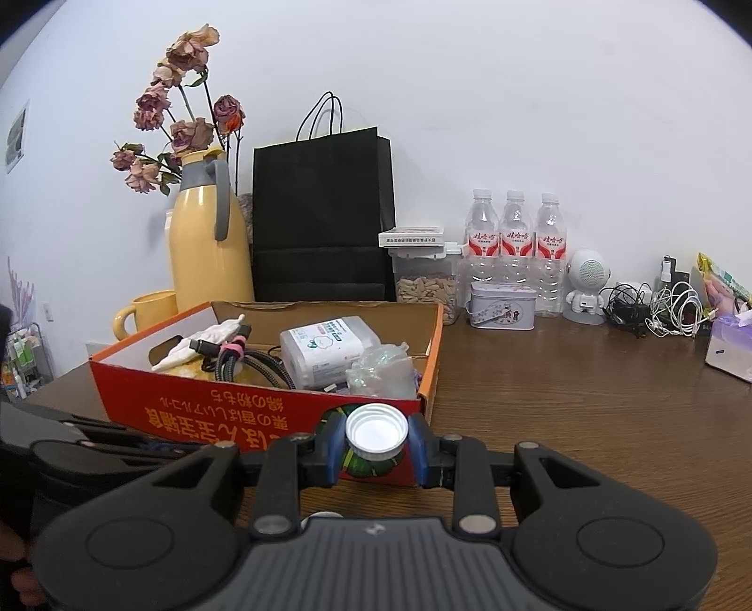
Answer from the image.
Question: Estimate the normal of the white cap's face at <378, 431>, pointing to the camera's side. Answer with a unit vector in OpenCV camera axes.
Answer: (0.02, -0.65, -0.76)

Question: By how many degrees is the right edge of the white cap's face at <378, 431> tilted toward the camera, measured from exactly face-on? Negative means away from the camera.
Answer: -2

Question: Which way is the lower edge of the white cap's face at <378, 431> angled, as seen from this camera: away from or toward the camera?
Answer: toward

